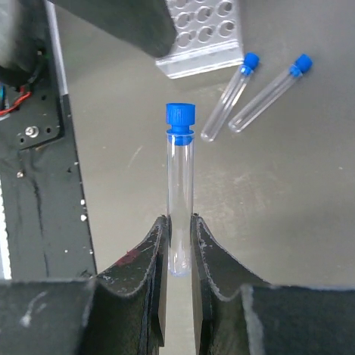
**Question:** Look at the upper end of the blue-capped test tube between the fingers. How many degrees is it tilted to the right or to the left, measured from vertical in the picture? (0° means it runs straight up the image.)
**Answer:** 0 degrees

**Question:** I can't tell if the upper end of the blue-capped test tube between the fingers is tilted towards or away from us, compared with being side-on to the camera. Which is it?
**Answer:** towards us

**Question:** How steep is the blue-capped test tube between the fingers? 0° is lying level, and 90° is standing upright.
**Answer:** 26 degrees

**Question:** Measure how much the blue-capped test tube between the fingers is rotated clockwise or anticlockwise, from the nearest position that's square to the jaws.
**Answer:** 0 degrees

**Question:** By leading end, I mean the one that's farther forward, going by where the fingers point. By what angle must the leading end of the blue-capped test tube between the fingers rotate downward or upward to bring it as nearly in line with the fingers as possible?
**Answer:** turn it 64 degrees downward

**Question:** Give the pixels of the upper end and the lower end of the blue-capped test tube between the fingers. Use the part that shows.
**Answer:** (179, 104) and (181, 275)

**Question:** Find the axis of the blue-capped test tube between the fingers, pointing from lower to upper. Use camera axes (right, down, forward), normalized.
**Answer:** [-0.01, -0.92, -0.39]

